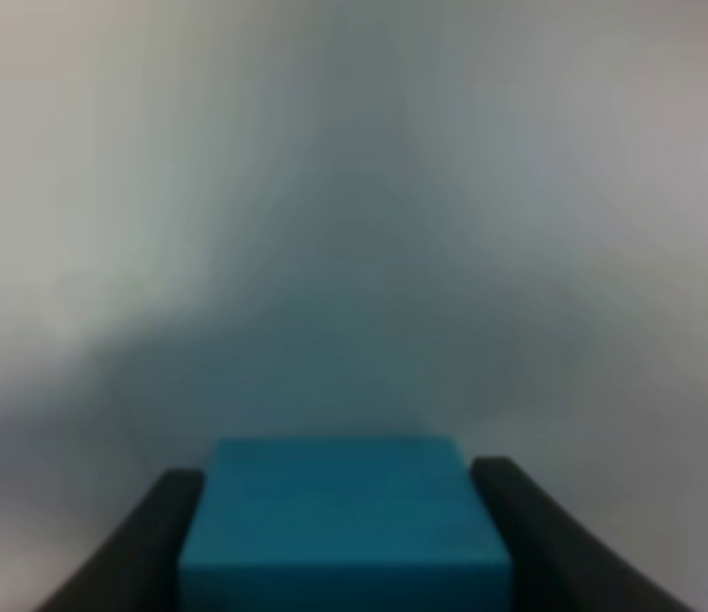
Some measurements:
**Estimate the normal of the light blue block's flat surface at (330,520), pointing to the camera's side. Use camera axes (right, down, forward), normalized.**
x=0.02, y=-0.96, z=-0.27

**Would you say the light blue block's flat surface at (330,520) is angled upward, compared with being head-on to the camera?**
yes

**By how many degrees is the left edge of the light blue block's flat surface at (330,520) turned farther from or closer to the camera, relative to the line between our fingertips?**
0 degrees

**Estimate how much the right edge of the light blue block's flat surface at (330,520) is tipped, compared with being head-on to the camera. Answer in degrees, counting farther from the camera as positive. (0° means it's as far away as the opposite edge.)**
2

